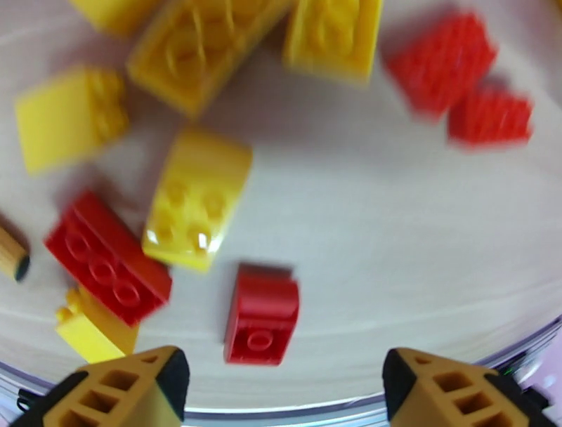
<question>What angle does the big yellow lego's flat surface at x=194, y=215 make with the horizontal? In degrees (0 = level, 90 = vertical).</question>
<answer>3 degrees</answer>
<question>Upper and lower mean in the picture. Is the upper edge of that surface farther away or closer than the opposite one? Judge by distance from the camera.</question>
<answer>Closer</answer>
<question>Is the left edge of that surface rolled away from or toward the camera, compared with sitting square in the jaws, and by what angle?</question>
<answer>Toward by 11 degrees</answer>
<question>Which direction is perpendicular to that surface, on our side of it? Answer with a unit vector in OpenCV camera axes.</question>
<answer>(0.18, 0.36, -0.92)</answer>
